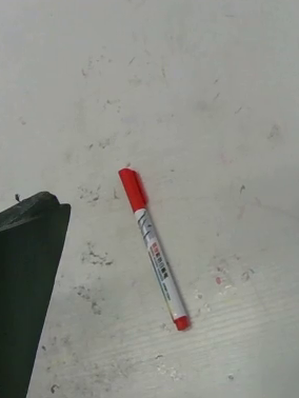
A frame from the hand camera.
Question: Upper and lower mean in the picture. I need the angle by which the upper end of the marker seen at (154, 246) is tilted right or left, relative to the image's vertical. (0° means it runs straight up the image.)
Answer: 19 degrees left

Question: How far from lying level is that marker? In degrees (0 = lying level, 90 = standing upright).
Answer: 0 degrees

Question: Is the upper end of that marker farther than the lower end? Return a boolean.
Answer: true

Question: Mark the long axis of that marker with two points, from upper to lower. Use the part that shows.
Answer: (126, 168) and (183, 330)

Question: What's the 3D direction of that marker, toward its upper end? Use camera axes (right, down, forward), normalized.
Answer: [-0.31, -0.84, 0.43]

